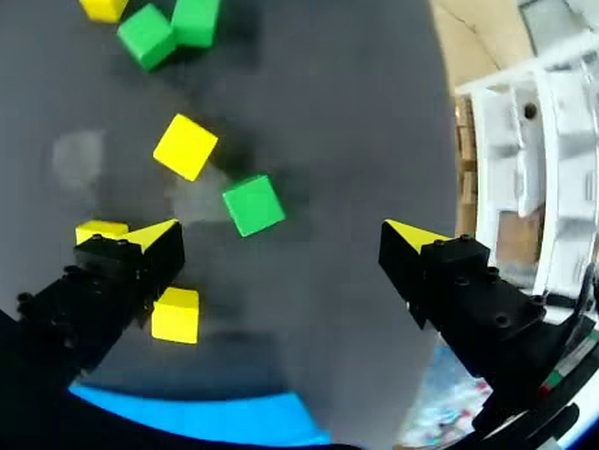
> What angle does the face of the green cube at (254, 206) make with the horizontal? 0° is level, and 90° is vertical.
1°
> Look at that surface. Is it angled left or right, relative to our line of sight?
right
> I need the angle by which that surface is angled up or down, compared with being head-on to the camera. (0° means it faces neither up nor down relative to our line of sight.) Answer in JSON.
{"direction": "down", "degrees": 8}
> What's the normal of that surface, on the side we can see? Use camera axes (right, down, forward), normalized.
x=0.30, y=0.19, z=-0.93
